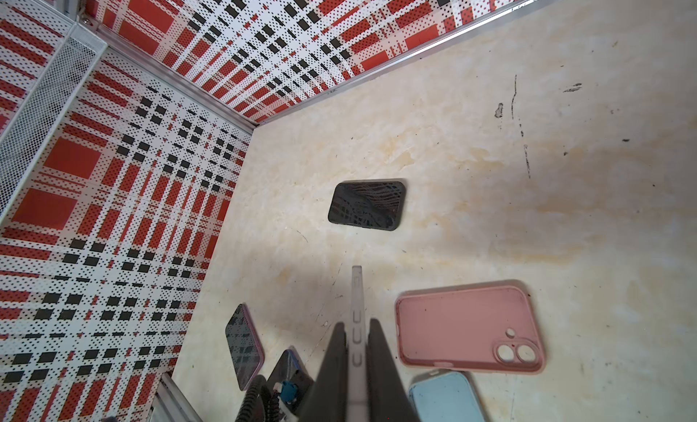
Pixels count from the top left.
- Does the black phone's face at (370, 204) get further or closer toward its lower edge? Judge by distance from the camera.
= Closer
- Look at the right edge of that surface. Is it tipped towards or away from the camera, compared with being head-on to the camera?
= Towards
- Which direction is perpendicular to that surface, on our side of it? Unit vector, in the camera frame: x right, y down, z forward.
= (-0.64, -0.29, -0.71)
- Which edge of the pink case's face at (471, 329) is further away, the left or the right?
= Left
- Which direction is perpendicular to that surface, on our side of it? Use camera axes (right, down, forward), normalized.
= (-0.60, -0.32, -0.74)
